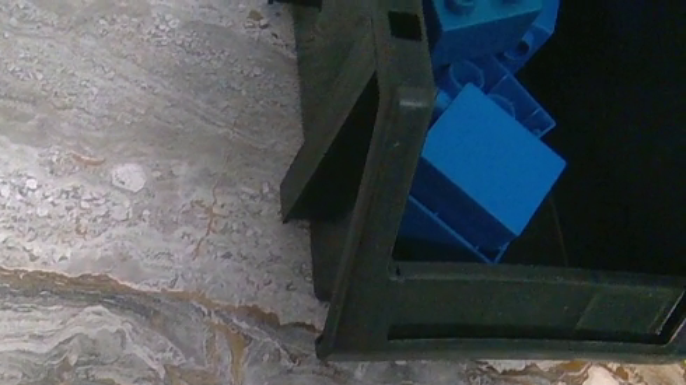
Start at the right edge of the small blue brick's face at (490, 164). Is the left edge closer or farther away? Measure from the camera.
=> closer
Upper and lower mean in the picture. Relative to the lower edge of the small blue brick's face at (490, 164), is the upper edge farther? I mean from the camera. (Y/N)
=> Y
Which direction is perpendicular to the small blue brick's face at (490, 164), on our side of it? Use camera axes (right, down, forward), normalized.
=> [0.30, -0.41, -0.86]
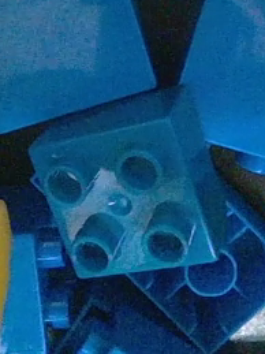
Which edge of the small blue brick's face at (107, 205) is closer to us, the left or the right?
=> the right edge
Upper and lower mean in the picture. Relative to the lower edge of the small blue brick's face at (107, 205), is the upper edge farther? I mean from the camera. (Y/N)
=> N
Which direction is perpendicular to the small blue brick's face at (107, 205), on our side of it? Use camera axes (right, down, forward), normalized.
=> [-0.13, 0.45, -0.88]
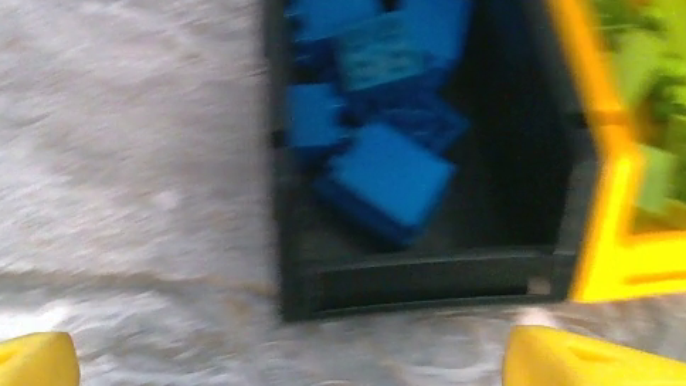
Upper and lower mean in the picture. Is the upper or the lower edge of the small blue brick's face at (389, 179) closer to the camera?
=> the lower edge
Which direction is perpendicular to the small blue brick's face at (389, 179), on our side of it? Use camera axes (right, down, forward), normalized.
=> [0.03, -0.24, -0.97]
